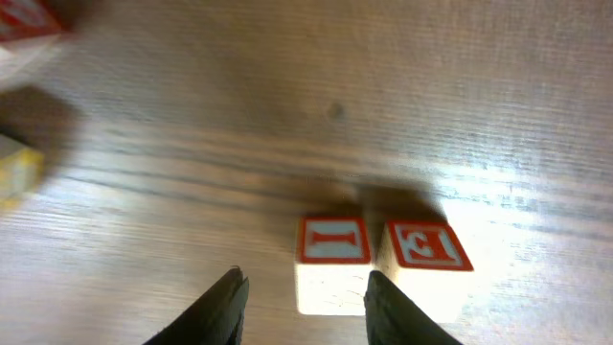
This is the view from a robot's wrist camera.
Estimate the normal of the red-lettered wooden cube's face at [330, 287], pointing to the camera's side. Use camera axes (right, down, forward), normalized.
(-0.03, 0.51, -0.86)
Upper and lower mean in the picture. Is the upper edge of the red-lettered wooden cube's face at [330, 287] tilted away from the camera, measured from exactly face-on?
no
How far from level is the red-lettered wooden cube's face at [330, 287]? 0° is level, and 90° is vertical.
1°
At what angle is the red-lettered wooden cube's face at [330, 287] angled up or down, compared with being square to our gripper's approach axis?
down by 6°
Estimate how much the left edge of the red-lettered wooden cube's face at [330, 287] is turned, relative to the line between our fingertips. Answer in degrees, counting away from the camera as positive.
2
